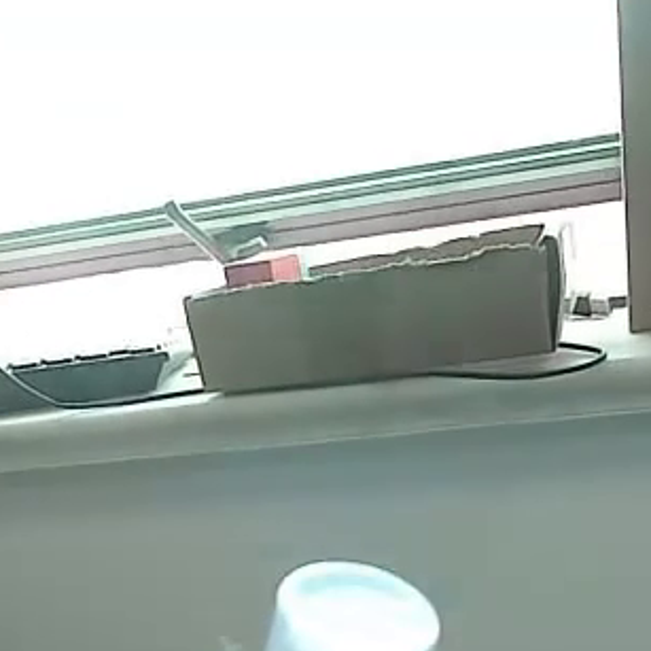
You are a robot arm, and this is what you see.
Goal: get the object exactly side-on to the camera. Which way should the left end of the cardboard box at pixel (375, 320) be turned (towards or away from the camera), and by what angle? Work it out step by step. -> Ends: left (195, 356); right (563, 283)
Axis, right to left (right, down, forward): x=-0.94, y=0.18, z=0.28
Result: Turn it towards the camera by 14 degrees.
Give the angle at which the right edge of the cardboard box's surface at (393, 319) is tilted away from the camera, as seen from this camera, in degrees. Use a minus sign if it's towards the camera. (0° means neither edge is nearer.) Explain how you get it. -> Normal (right, down, forward): x=-0.26, y=0.17, z=-0.95
Result: -11
